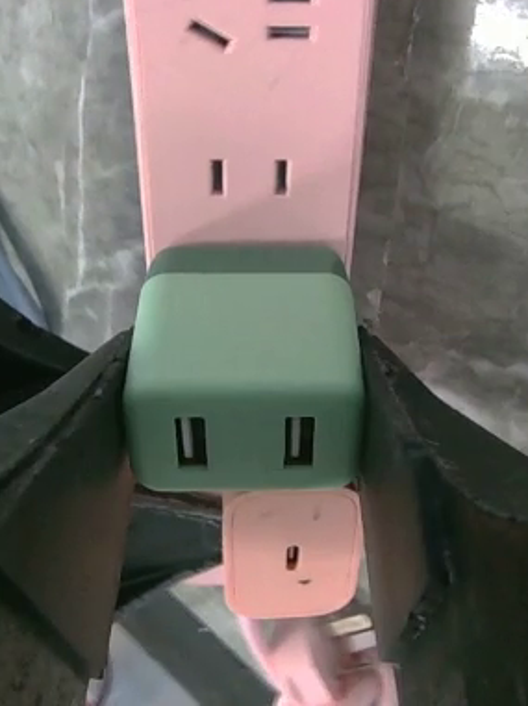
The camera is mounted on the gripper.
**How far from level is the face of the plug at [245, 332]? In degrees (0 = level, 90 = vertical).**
86°

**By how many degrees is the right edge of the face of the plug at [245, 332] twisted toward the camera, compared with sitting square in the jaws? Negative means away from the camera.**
0

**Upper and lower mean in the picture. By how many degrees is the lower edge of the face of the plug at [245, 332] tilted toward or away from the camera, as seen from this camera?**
toward the camera by 42°

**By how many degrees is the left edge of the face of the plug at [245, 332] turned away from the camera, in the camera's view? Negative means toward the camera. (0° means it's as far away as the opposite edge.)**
3

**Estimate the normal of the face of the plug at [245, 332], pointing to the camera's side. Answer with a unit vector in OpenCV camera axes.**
(-0.02, -0.65, -0.76)

